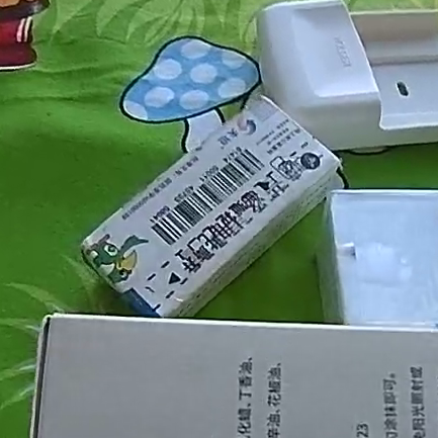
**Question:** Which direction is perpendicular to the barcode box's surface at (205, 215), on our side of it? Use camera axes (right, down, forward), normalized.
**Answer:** x=0.03, y=-0.45, z=-0.89

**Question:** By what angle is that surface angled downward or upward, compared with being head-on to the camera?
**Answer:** 27 degrees upward

